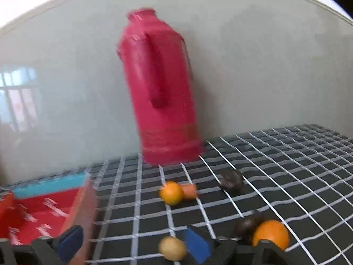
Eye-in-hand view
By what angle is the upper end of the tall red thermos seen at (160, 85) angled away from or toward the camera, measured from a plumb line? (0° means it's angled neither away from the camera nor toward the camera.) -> Toward the camera by 2°
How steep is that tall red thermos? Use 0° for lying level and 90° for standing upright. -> 88°
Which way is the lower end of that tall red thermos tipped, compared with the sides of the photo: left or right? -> Right
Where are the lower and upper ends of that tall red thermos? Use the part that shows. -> (174, 164) and (141, 8)
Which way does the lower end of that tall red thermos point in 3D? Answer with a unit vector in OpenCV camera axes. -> (0.14, 0.95, 0.27)
